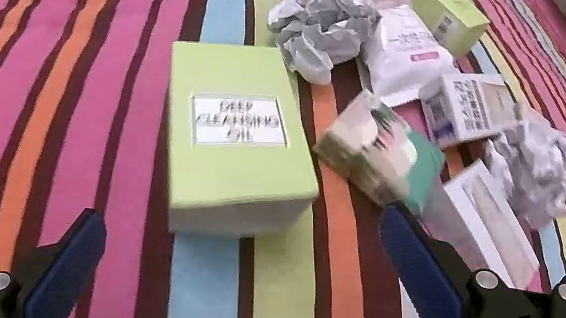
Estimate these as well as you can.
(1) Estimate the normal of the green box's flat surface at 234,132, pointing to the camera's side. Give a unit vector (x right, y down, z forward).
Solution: [0.28, -0.48, -0.83]
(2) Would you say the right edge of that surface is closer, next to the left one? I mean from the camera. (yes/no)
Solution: No
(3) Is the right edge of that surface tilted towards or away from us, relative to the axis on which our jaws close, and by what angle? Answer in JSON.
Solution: {"direction": "away", "degrees": 10}
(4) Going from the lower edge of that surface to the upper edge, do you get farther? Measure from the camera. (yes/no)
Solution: Yes
